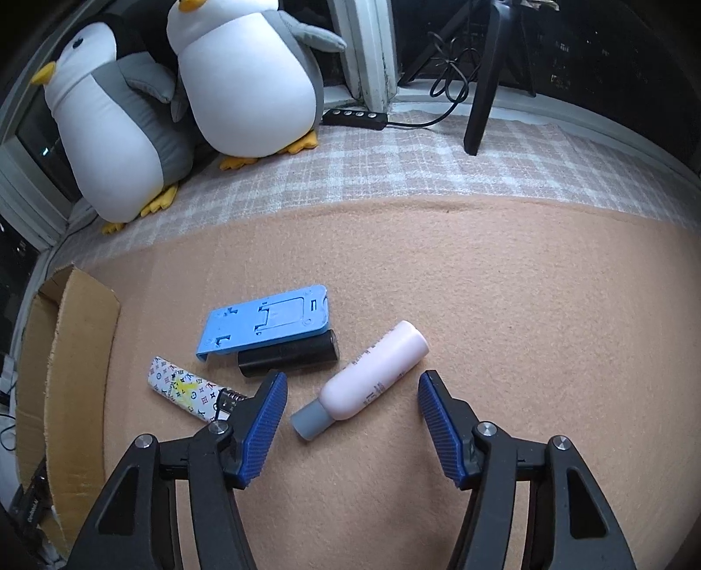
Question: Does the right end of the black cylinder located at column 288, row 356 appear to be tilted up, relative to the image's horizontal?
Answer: Yes

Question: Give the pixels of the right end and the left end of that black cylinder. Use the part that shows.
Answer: column 337, row 345 and column 238, row 366

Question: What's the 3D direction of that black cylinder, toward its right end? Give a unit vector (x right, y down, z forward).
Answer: [0.97, -0.24, -0.04]

